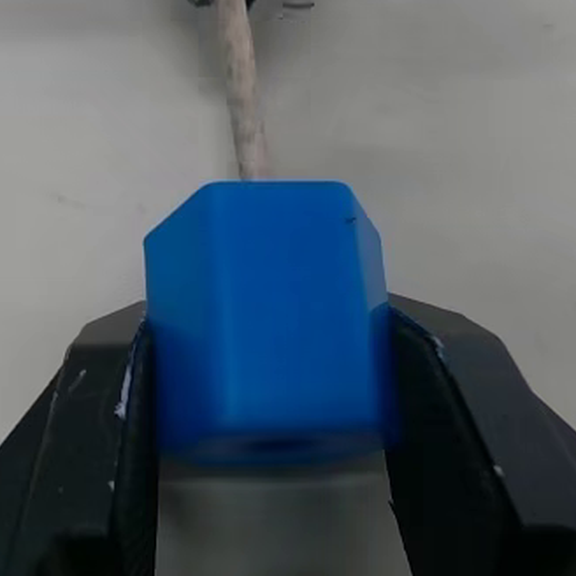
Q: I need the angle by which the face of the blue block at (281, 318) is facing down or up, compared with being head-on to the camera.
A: 15° up.
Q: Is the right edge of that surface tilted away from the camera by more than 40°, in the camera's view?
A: No.
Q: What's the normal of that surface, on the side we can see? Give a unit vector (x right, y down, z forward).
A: [0.29, -0.29, -0.91]
